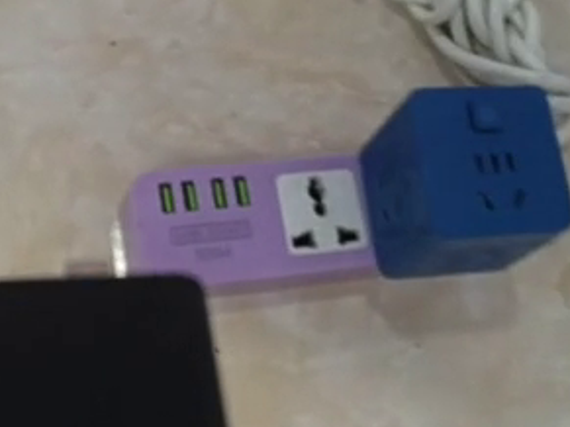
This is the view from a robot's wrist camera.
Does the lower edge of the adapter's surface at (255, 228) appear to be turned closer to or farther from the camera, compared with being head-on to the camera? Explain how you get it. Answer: Normal (right, down, forward): (0.27, -0.29, -0.92)
Result: closer
